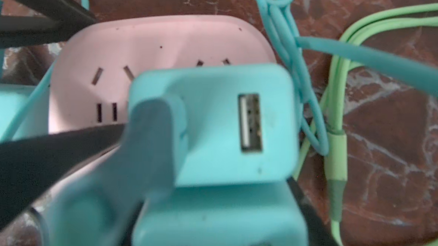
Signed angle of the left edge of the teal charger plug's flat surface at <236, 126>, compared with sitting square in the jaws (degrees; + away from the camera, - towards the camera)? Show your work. Normal (right, down, forward): (-0.01, 0.16, -0.99)
Line between the fingertips: (1.00, -0.01, 0.02)
Result: 1
